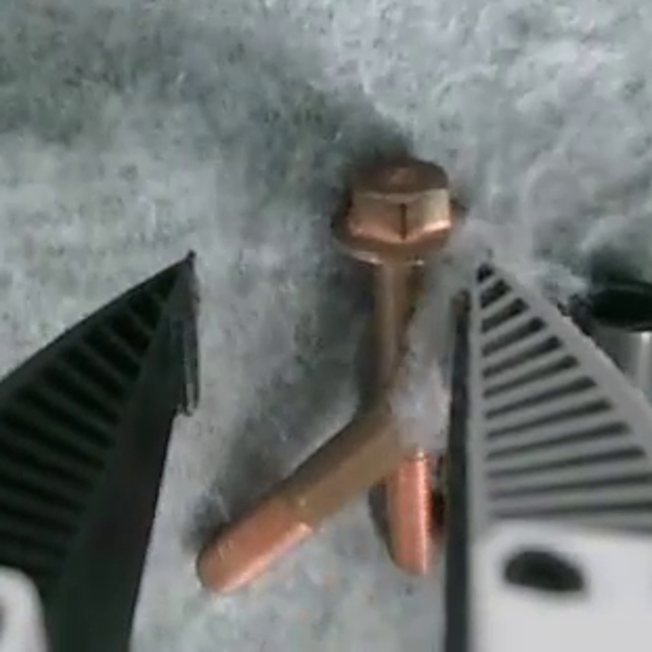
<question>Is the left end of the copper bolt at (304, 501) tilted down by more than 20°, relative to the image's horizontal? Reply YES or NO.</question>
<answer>YES</answer>
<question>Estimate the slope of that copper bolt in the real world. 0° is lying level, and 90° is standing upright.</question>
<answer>9°</answer>
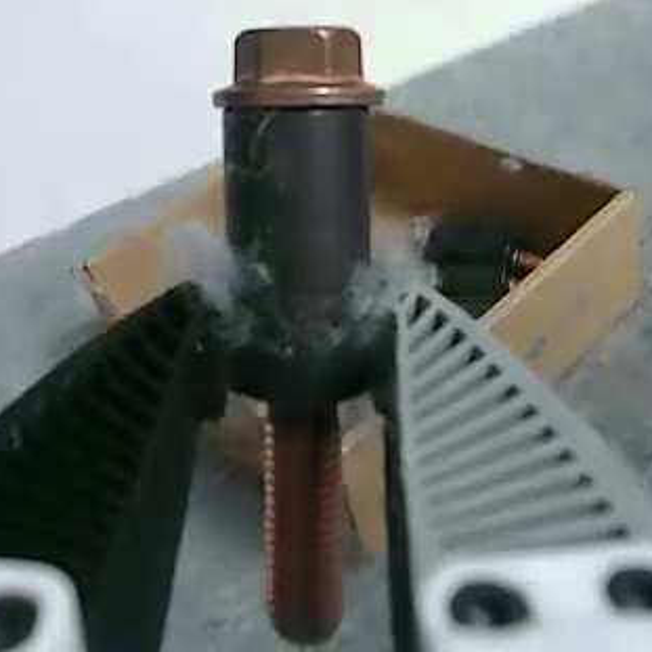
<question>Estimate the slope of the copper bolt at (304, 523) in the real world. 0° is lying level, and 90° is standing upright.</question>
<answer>68°</answer>
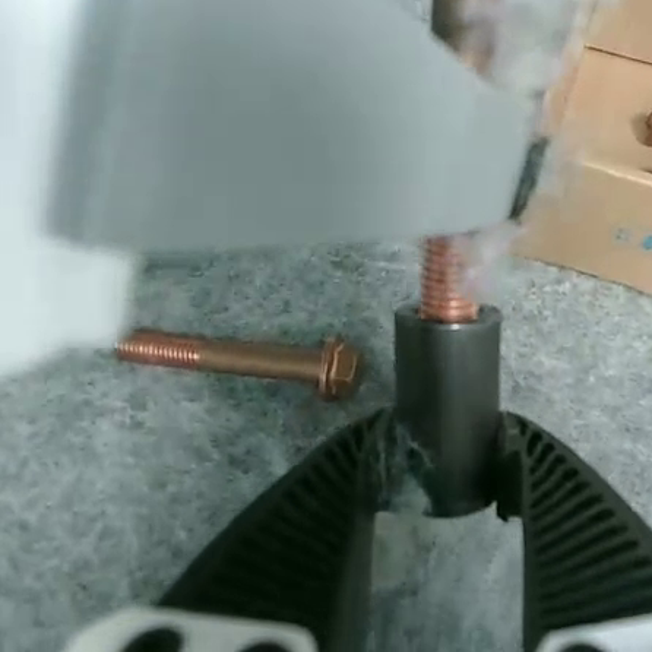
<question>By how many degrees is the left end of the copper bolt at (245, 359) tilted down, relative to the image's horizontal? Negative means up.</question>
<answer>-7</answer>
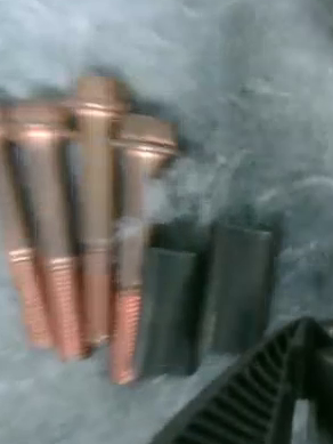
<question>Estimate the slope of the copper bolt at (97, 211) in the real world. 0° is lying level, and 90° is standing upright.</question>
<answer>7°</answer>
